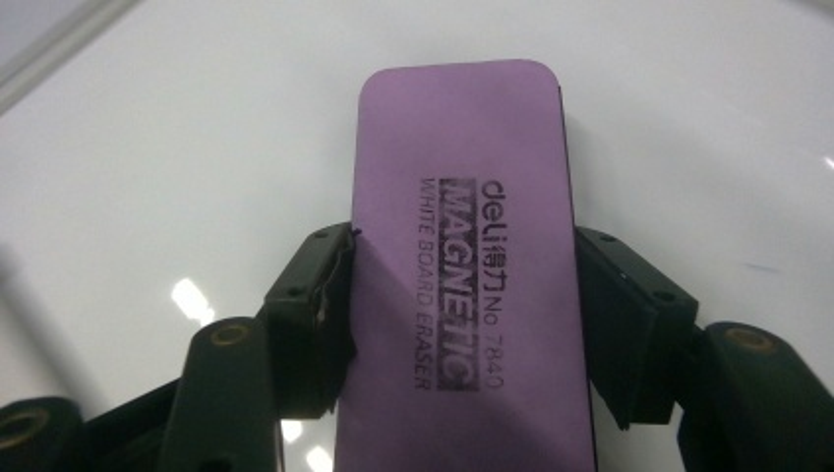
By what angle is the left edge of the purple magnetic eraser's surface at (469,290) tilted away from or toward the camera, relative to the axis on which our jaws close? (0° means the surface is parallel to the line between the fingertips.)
Away by 7°.
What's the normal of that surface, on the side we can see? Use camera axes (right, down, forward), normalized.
(-0.11, -0.24, -0.97)
